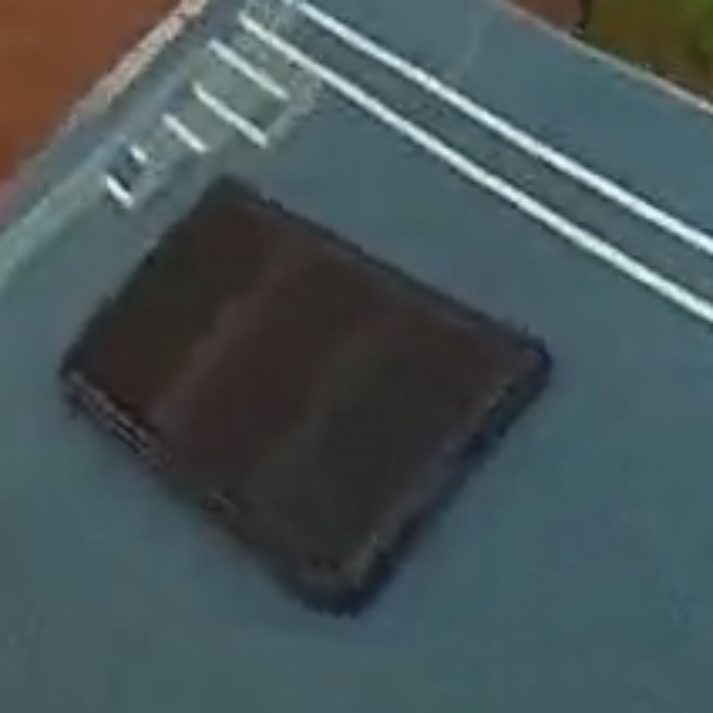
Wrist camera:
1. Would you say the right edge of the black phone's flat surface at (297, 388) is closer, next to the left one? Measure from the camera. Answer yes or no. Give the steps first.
Normal (right, down, forward): [-0.51, -0.64, -0.58]
Result: yes
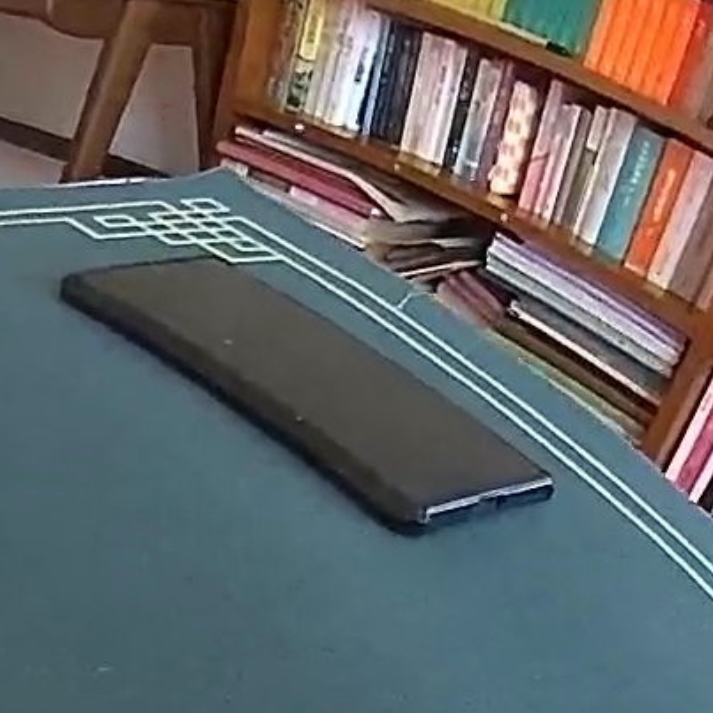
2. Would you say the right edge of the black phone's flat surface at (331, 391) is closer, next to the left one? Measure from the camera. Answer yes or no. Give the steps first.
Normal (right, down, forward): [0.28, -0.88, -0.39]
Result: no
